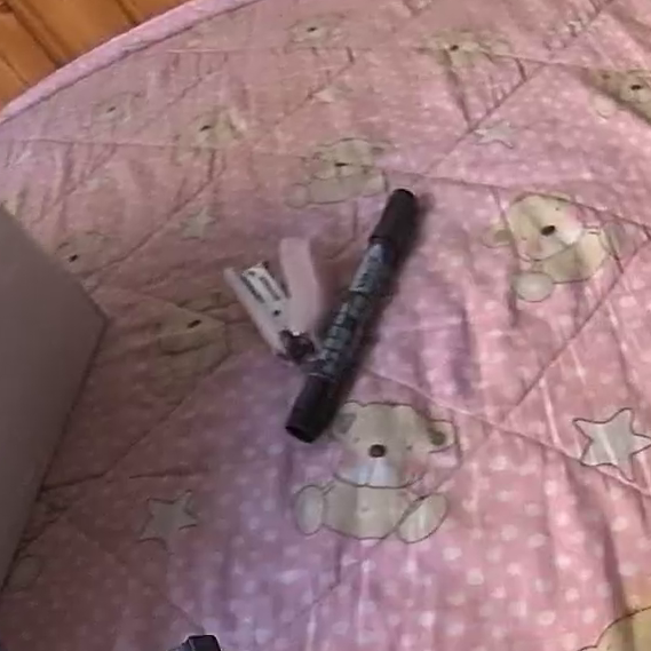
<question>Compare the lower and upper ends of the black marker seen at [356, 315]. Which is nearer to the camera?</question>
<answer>The lower end.</answer>
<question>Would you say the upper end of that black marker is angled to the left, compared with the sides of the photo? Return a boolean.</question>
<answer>False</answer>
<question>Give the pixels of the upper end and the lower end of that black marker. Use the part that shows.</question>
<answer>[412, 192] and [296, 437]</answer>
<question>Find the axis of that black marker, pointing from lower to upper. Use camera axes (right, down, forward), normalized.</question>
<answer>x=0.40, y=-0.77, z=0.50</answer>
